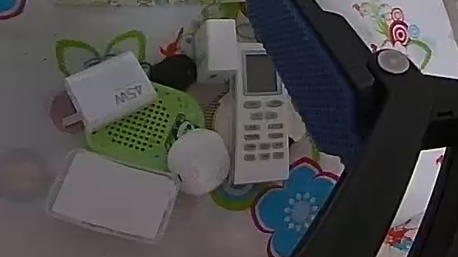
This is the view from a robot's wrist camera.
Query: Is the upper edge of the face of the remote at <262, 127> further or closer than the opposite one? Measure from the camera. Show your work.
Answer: Normal (right, down, forward): [0.32, -0.17, -0.93]
Result: Further
